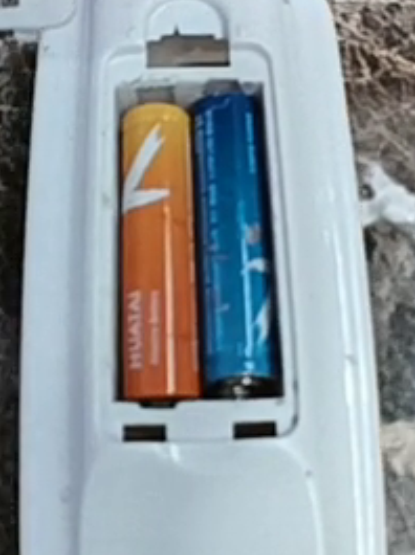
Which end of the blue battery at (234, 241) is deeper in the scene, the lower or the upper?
The upper end

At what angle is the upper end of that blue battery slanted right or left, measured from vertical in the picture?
4 degrees left

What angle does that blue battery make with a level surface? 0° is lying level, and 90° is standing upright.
1 degree

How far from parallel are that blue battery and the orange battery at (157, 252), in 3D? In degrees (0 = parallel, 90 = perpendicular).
1 degree

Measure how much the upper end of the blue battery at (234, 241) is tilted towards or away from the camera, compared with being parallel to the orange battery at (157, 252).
1 degree away from the camera

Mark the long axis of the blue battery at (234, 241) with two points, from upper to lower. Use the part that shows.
(222, 86) and (245, 397)

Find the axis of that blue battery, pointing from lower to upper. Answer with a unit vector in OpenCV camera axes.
x=-0.05, y=-0.95, z=0.32

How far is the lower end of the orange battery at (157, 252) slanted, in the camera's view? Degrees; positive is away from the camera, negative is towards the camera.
-21

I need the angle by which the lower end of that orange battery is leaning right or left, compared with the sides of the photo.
3 degrees right

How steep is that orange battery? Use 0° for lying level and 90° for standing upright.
1 degree

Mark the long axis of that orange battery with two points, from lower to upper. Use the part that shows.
(166, 399) and (149, 104)

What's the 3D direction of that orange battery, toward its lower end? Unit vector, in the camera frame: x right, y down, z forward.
x=0.08, y=0.95, z=-0.30

